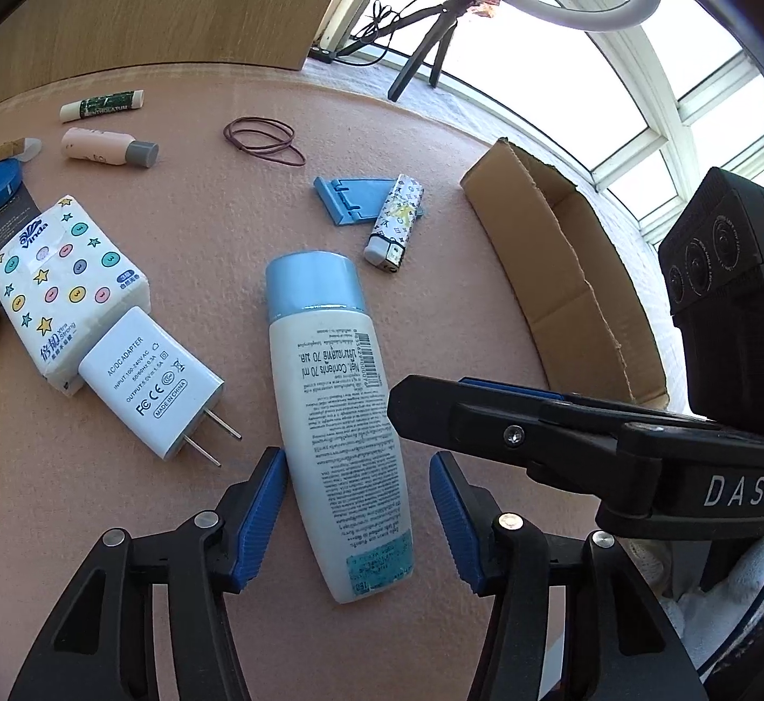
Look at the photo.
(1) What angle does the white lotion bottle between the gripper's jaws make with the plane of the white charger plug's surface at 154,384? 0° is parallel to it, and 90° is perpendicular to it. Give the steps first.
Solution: Ends: lower 380,595; upper 301,252
Axis, upper to lower (right, down, forward): (0.24, 0.95, -0.20)
Other normal: (0.47, -0.37, -0.80)
Result: 4°
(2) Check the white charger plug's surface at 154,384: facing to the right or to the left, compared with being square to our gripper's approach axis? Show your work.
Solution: Normal (right, down, forward): (0.47, -0.37, -0.80)
Fingers: (-0.08, -0.21, 0.97)
Result: To the right
